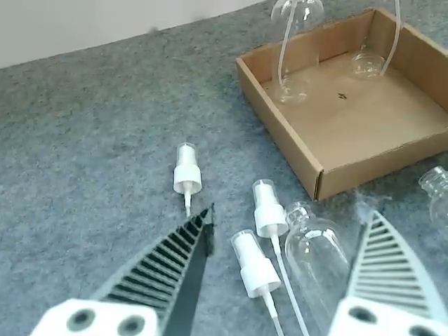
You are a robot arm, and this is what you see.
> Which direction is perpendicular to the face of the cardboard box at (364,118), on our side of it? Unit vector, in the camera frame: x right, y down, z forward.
[-0.16, -0.57, -0.81]
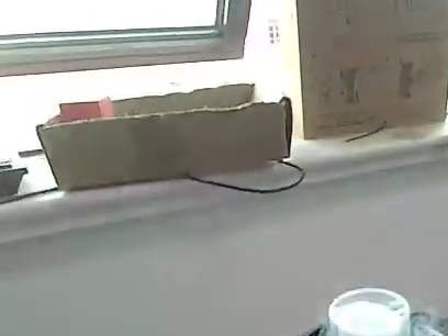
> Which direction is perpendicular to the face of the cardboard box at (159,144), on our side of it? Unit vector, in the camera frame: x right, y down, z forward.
[0.11, 0.37, -0.92]
